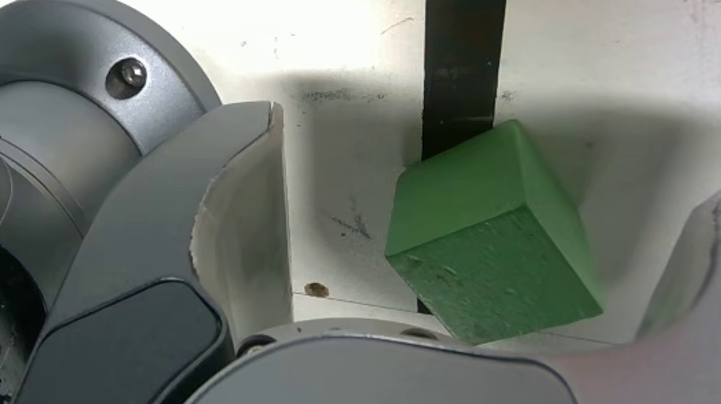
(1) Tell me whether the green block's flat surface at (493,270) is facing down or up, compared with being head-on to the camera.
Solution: Down
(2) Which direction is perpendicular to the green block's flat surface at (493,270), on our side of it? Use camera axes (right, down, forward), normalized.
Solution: x=-0.16, y=0.60, z=-0.78
